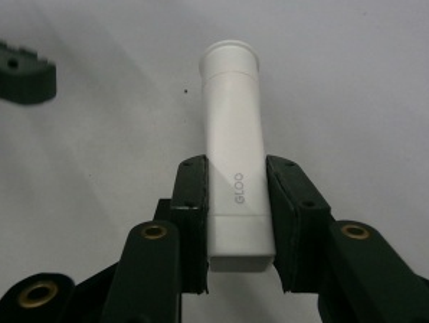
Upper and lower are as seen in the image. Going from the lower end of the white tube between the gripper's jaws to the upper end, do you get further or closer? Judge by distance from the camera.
further
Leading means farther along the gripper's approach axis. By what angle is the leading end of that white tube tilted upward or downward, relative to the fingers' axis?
40 deg up
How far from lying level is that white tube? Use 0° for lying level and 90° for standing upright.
1 deg
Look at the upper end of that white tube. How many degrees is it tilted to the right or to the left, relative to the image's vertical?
4 deg left
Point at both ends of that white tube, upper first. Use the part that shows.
<227, 40> and <243, 271>
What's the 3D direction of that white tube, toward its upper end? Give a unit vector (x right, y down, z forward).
(-0.02, -0.85, 0.53)
